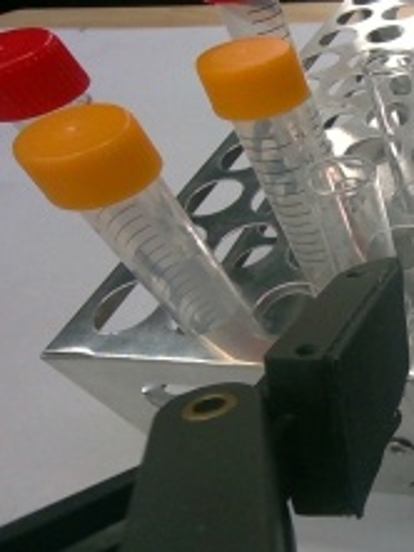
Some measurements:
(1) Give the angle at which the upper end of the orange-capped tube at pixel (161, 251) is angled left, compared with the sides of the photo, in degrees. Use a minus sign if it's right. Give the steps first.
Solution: Ends: upper (47, 115); lower (253, 361)
Result: 40
